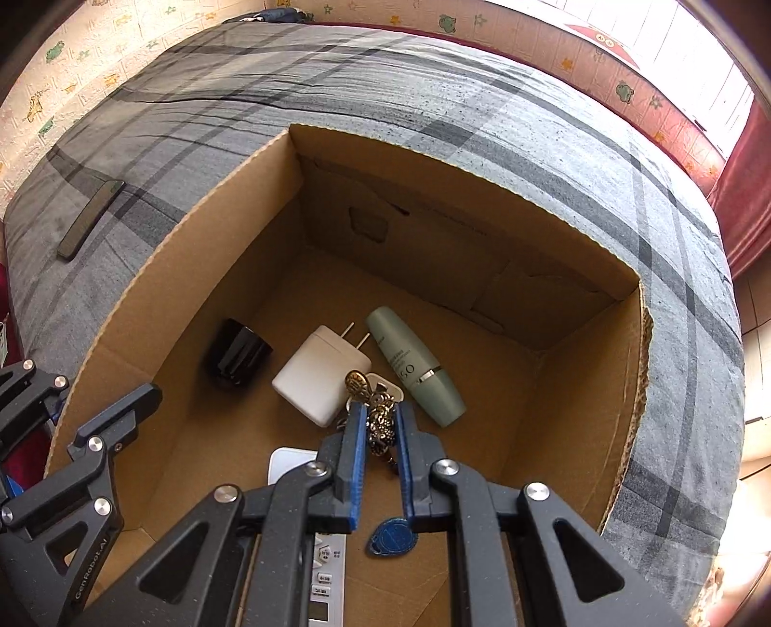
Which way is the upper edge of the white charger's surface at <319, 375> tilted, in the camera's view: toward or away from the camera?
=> Away.
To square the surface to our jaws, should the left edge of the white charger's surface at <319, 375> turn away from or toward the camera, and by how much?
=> Turn it away from the camera by 2°.
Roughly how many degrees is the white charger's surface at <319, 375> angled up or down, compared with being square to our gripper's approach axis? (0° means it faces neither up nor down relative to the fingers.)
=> Up by 36°.
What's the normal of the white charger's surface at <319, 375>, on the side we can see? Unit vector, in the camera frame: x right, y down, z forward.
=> [0.06, -0.42, -0.90]
